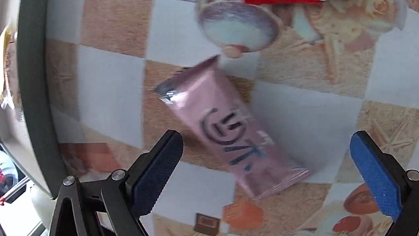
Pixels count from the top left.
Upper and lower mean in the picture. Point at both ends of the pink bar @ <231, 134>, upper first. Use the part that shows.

<180, 66> and <288, 196>

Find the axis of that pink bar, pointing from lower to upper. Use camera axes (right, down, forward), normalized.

[-0.61, -0.76, -0.24]

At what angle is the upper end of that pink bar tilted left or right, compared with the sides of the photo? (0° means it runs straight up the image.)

40 deg left

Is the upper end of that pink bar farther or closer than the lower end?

closer

